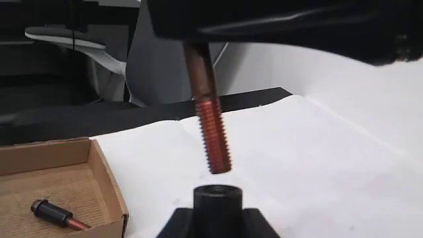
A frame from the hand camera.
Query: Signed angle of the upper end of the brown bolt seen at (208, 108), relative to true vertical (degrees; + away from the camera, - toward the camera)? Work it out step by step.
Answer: Ends: upper (194, 40); lower (222, 173)
Axis, lower to upper (right, down, forward): (-0.21, -0.98, -0.03)
Up: (0.19, -0.87, -0.46)
Result: 26
